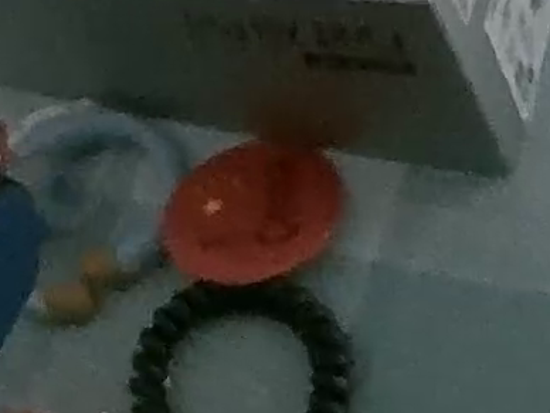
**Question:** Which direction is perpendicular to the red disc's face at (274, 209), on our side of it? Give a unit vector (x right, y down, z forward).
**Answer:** (-0.28, -0.60, -0.75)

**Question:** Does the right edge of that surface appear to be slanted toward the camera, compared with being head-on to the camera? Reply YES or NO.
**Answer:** YES

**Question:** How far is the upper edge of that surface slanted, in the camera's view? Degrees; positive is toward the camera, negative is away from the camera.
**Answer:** -39

